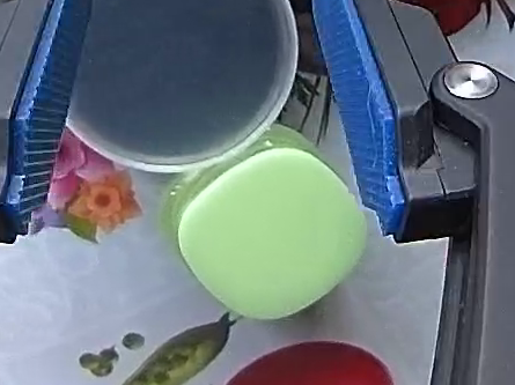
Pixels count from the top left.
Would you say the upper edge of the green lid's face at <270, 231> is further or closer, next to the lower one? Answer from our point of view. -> closer
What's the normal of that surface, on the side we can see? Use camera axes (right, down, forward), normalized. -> [0.16, 0.19, -0.97]
